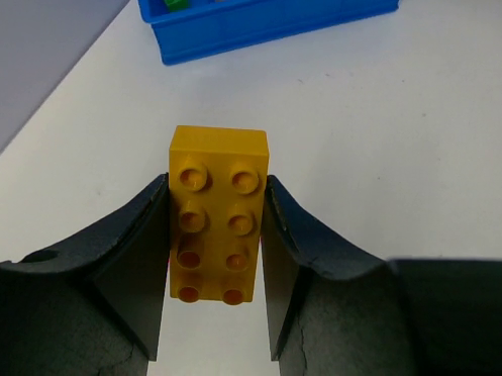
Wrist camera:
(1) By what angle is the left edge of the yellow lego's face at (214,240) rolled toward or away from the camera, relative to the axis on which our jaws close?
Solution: Toward by 1°
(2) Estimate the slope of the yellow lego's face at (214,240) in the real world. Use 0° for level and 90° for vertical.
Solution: 50°
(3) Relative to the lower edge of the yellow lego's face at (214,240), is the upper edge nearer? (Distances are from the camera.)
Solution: Yes
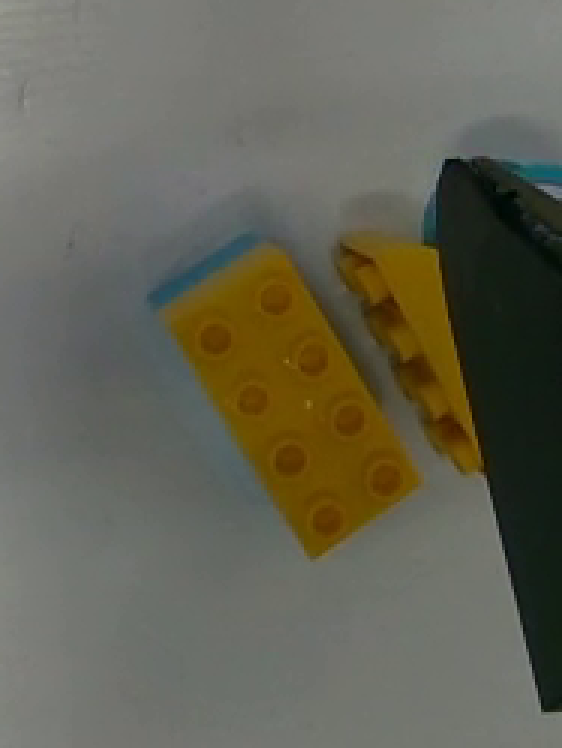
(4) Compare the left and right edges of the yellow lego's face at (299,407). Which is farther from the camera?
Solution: Right
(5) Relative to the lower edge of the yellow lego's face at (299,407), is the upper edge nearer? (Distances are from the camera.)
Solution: Yes
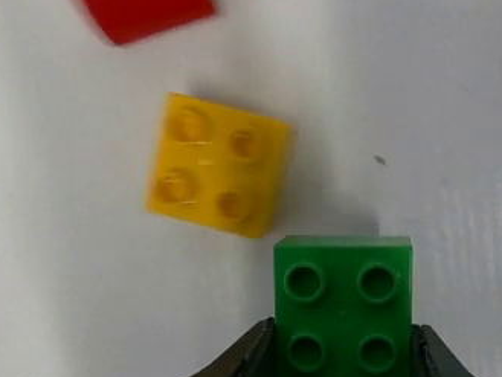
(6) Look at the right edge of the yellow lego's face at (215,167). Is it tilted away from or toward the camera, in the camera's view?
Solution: Toward
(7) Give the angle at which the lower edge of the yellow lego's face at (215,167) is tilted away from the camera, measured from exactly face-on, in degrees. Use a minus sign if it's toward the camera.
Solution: 1
